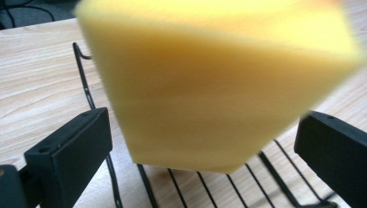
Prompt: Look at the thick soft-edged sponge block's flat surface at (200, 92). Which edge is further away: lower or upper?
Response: Lower

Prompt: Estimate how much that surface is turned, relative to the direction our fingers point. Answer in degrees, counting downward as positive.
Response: 37

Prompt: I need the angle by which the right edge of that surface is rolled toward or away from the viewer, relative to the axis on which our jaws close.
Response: 4° toward

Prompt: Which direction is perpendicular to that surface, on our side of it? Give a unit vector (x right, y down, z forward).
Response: x=-0.07, y=0.81, z=-0.58

